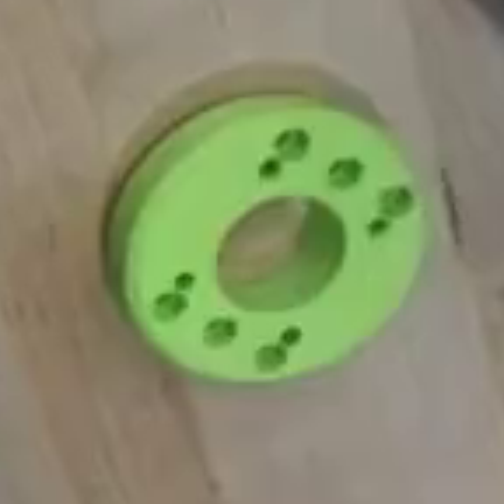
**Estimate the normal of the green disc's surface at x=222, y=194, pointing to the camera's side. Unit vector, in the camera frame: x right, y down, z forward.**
x=0.44, y=0.39, z=-0.81

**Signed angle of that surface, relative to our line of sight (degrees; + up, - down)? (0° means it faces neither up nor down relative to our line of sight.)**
-23

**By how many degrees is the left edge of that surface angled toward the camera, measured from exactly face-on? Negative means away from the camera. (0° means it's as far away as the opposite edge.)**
28

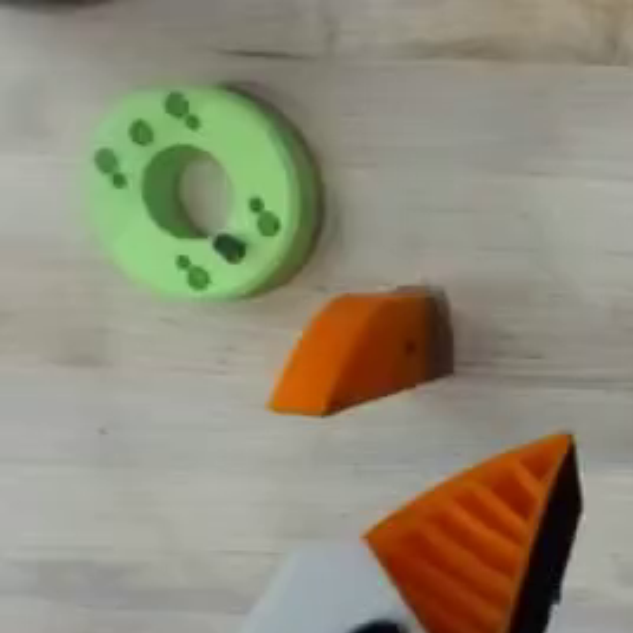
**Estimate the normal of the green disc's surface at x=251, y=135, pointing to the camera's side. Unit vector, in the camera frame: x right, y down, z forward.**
x=-0.47, y=0.07, z=-0.88

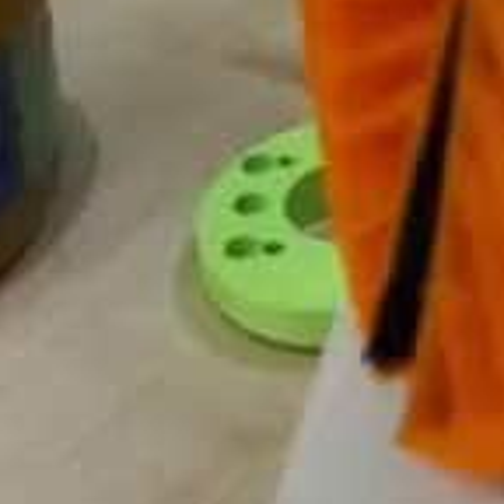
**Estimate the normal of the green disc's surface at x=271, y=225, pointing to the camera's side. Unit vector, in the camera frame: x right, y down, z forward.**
x=-0.14, y=-0.73, z=-0.67

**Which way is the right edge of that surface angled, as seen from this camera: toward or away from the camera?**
toward the camera

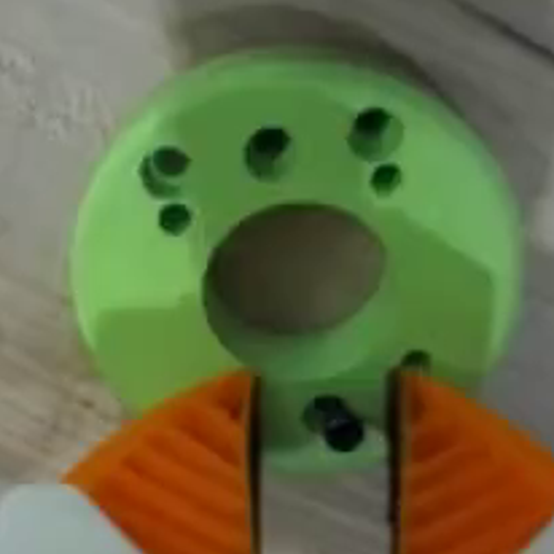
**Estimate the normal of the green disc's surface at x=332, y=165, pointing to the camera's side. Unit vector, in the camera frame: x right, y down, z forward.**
x=0.02, y=0.40, z=-0.92

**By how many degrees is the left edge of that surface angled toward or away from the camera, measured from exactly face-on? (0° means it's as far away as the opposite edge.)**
4° toward the camera

